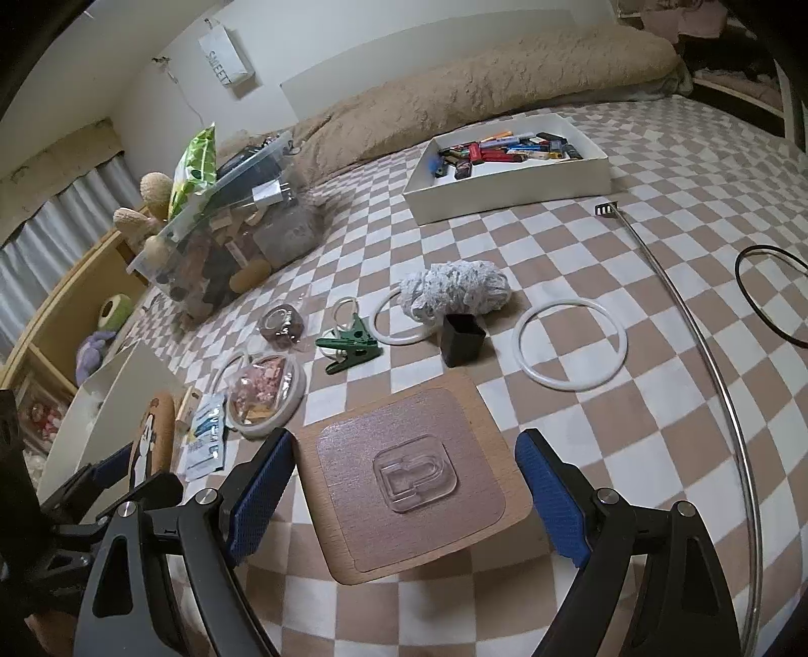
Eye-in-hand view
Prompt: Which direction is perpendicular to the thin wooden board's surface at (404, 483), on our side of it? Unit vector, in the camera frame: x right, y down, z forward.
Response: [-0.12, -0.62, -0.78]

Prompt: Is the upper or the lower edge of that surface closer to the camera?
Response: lower

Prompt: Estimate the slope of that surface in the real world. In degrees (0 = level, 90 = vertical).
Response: 18°

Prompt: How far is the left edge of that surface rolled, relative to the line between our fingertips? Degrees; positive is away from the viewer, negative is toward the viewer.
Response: 7

